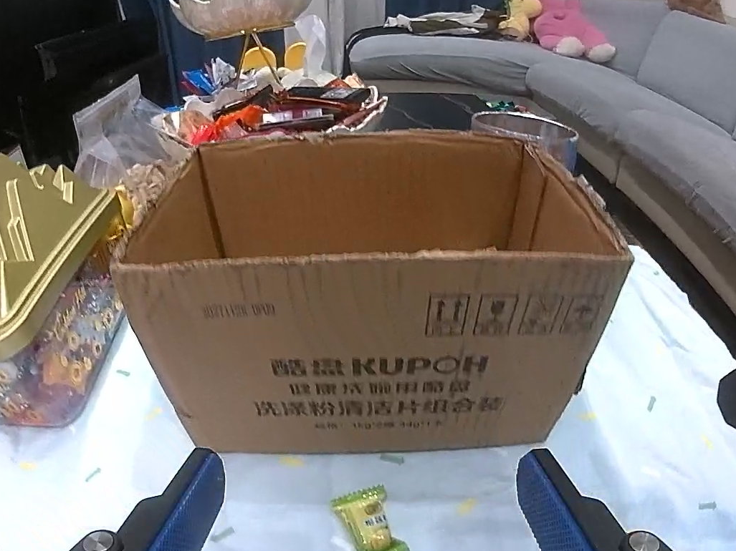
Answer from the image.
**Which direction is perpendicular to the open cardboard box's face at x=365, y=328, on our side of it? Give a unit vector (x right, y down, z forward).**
(0.02, 0.61, -0.79)

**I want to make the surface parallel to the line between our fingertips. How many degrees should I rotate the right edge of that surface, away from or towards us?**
turn it 1° towards us

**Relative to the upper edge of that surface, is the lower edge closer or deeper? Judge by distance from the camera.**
deeper

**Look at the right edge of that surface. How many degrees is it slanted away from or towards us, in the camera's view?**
1° away from us

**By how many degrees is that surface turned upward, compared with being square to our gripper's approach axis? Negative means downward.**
-31

